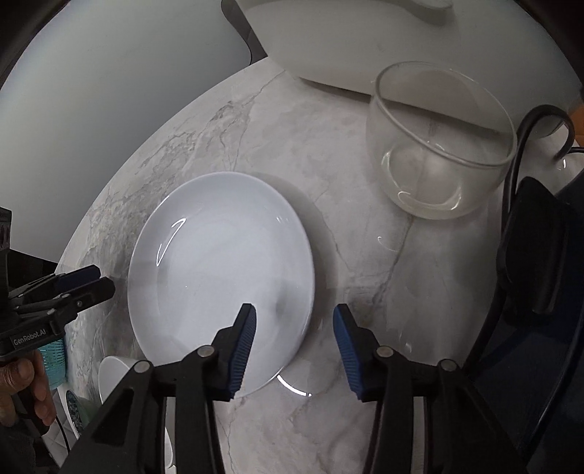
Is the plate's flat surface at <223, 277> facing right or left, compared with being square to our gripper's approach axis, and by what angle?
20 degrees left
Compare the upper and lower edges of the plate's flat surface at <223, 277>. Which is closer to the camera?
Lower
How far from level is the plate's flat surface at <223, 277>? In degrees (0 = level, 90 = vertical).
3 degrees
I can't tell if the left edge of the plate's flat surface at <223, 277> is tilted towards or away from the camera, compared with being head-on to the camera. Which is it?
Away
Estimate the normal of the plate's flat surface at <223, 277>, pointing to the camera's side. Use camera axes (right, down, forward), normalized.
x=-0.30, y=-0.30, z=-0.90
